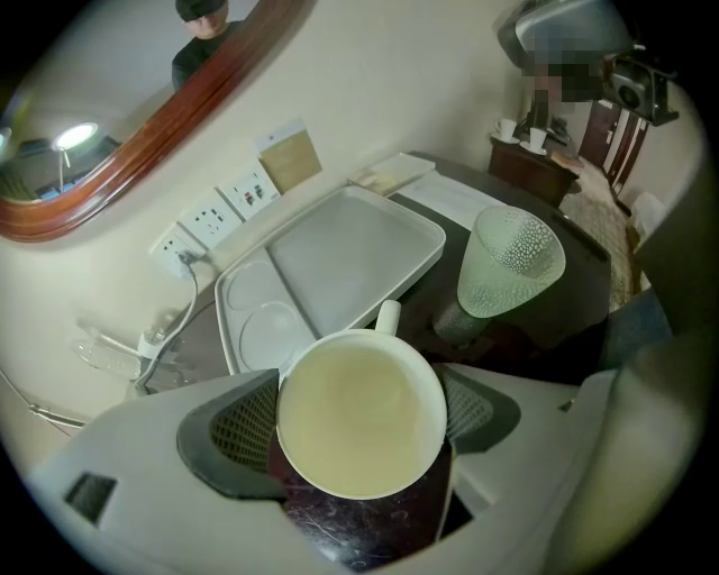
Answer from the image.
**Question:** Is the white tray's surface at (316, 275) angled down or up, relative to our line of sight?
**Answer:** up

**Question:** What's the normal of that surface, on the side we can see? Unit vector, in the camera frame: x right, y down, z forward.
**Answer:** (-0.17, -0.50, -0.85)

